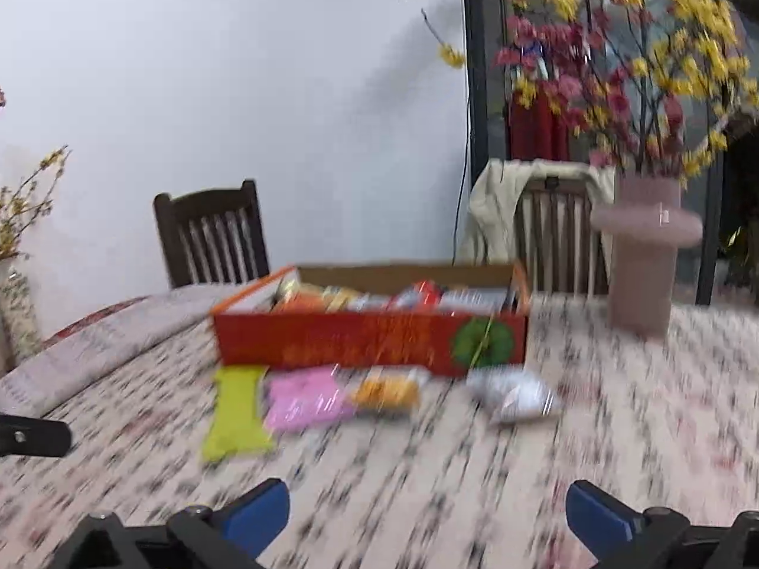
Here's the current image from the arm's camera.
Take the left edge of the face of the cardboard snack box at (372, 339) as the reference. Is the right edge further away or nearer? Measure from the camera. Nearer
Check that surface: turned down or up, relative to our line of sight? Down
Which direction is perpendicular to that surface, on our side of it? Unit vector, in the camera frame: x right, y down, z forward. [-0.25, 0.28, -0.93]
